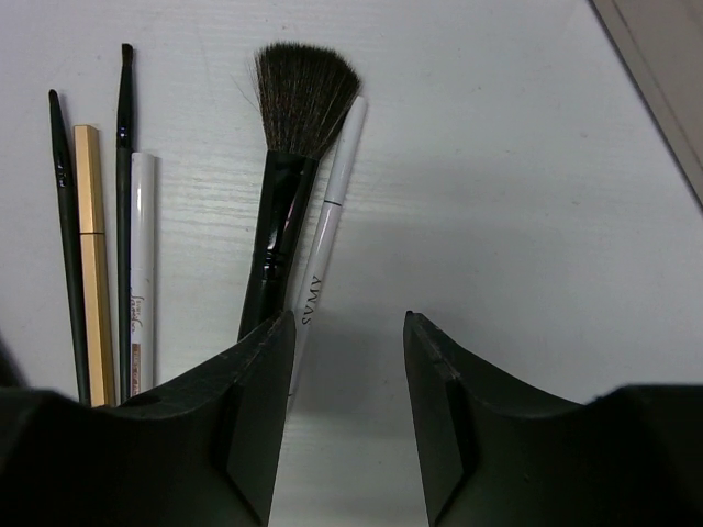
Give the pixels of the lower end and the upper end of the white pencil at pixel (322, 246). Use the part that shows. (286, 394) and (358, 96)
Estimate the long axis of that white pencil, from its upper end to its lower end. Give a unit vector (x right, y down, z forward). x=-0.24, y=0.97, z=0.05
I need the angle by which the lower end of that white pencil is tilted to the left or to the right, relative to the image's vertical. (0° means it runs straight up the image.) Left by 14°.
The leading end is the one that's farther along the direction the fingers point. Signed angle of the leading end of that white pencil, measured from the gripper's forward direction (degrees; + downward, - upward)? -44
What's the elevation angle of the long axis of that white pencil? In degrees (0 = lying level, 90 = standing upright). 1°.
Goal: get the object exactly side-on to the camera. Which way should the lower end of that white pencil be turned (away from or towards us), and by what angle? Turn it towards us by 2°.
